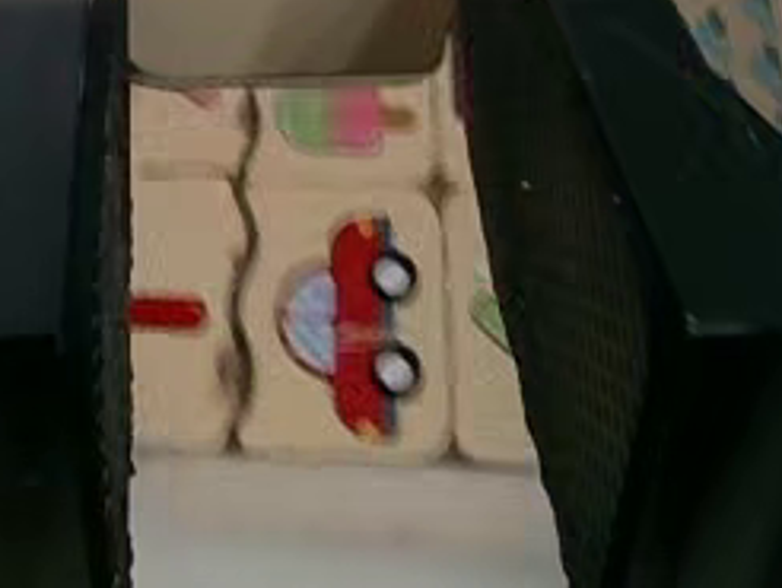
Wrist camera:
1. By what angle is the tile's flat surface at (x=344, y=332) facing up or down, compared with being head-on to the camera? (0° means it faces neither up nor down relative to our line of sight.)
Up by 11 degrees.
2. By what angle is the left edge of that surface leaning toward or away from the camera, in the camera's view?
Toward the camera by 6 degrees.
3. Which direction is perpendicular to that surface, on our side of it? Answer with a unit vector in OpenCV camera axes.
(0.14, -0.21, -0.97)
